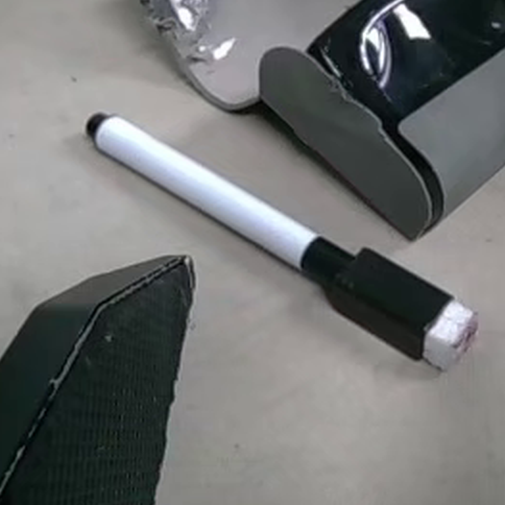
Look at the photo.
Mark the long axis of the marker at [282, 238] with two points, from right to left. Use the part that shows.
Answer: [466, 351] and [89, 119]
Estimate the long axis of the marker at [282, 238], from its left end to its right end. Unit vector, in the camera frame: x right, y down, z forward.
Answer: x=0.73, y=0.48, z=-0.49
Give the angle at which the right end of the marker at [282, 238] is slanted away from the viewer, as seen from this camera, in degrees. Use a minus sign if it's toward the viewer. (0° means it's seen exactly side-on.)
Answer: -30
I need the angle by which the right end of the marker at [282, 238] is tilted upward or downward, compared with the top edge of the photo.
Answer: Down by 32 deg
